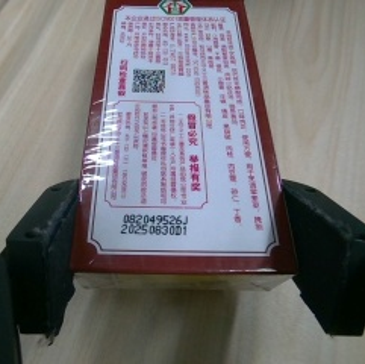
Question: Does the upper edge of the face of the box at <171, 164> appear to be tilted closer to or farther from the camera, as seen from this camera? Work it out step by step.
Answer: Normal (right, down, forward): (0.09, -0.48, -0.88)
Result: Farther from the camera.

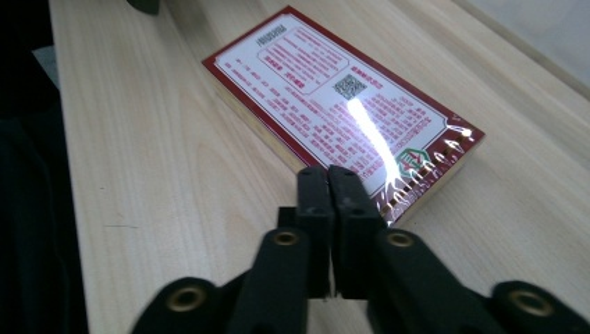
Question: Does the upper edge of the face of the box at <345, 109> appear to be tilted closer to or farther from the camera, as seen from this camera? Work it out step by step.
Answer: Normal (right, down, forward): (-0.12, -0.46, -0.88)
Result: Farther from the camera.

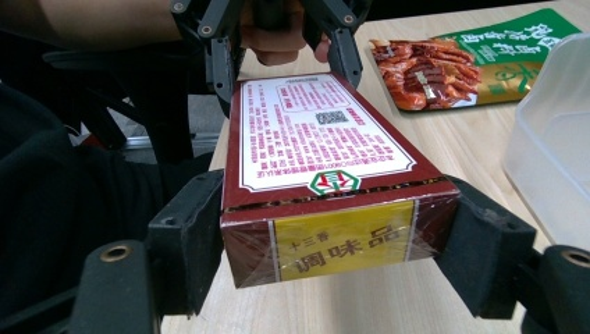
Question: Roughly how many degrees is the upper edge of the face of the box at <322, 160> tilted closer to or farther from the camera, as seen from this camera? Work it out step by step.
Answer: Normal (right, down, forward): (-0.03, -0.80, -0.60)
Result: Farther from the camera by 54 degrees.

